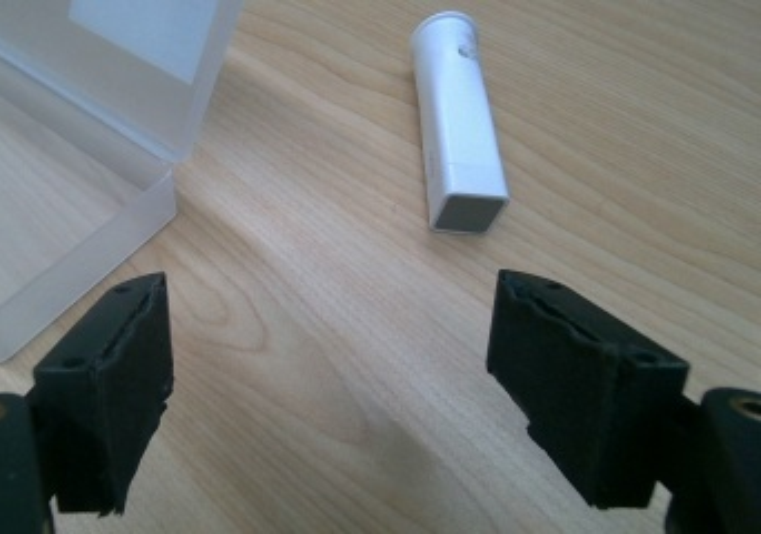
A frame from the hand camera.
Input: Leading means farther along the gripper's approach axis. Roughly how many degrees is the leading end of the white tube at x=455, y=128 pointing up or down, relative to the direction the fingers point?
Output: 44 degrees up
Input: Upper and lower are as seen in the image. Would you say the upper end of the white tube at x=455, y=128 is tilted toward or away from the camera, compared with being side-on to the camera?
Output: away from the camera
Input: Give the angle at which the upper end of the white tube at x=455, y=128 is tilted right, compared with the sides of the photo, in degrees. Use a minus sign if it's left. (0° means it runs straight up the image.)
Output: -9
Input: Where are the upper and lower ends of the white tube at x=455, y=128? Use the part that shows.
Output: x=437, y=14 and x=472, y=233
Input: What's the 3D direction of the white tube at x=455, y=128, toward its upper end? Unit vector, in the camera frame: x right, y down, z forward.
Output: [-0.04, -0.87, 0.49]
